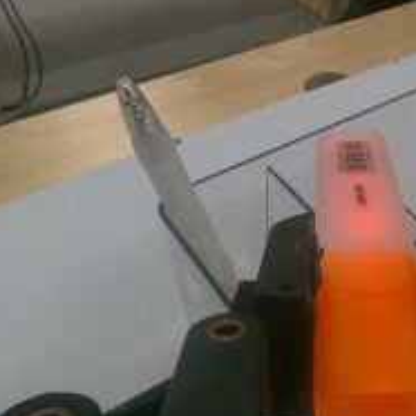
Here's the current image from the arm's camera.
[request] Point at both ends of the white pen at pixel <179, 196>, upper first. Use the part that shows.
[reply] <120, 78> and <232, 303>
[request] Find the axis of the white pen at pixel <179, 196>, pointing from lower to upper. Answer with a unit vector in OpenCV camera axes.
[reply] x=-0.39, y=-0.86, z=-0.31
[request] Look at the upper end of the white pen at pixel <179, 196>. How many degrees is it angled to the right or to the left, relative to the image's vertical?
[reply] 26° left
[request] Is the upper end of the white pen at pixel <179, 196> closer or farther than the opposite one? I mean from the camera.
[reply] closer
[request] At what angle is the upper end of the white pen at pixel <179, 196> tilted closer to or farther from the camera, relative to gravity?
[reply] 28° farther
